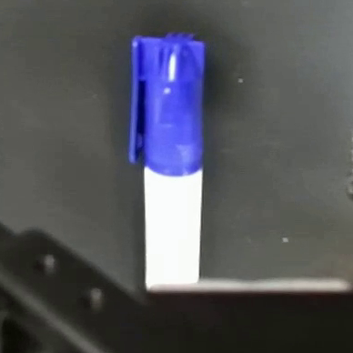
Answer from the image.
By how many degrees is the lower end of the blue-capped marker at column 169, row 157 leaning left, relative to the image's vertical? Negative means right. -2
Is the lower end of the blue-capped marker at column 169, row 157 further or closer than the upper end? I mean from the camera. further
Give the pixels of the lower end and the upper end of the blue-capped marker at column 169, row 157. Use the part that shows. column 175, row 288 and column 164, row 34
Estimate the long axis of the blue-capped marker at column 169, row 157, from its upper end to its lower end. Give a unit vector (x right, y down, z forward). [0.02, 0.89, 0.46]
